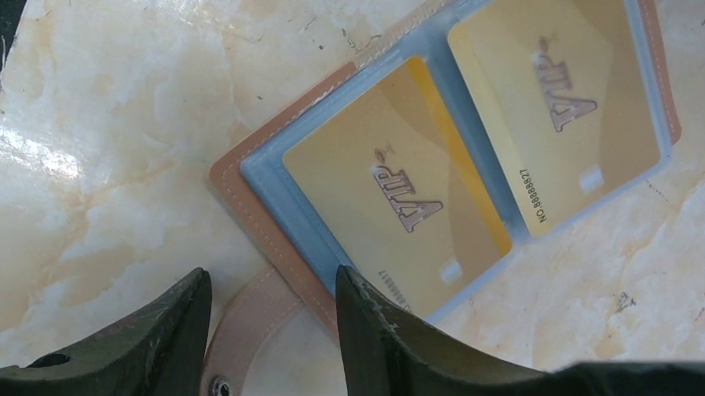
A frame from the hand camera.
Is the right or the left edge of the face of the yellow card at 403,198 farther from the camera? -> Right.
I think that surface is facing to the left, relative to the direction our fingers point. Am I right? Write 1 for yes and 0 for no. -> 0
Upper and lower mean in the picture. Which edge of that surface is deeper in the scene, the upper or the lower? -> Lower.
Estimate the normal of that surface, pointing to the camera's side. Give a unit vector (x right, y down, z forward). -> [0.38, 0.27, -0.89]
